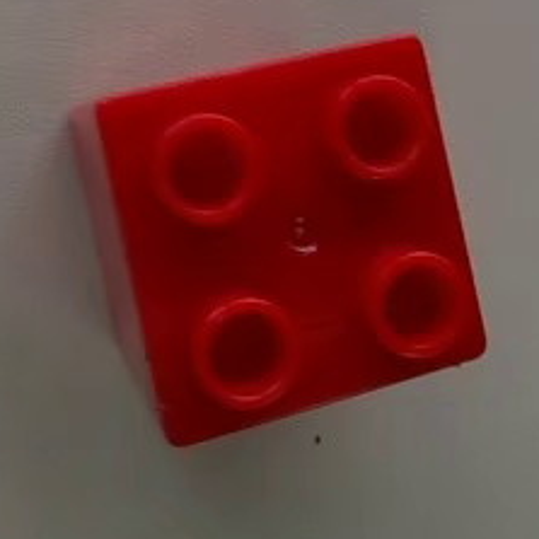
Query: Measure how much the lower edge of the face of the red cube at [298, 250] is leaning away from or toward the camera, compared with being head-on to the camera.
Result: Away by 7°
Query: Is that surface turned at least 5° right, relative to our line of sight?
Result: Yes
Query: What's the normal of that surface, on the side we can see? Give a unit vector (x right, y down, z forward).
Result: (0.25, 0.14, -0.96)
